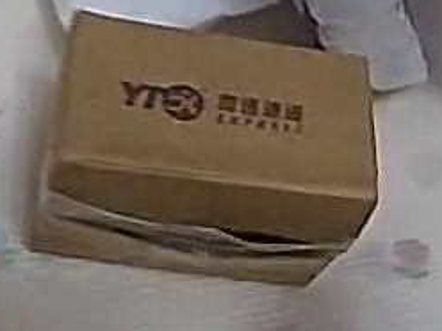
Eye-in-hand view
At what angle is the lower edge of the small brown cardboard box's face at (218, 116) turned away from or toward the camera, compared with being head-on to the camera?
28 degrees toward the camera
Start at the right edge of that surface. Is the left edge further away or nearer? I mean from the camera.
nearer
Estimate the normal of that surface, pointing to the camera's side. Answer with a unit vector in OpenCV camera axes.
x=0.24, y=-0.42, z=-0.87
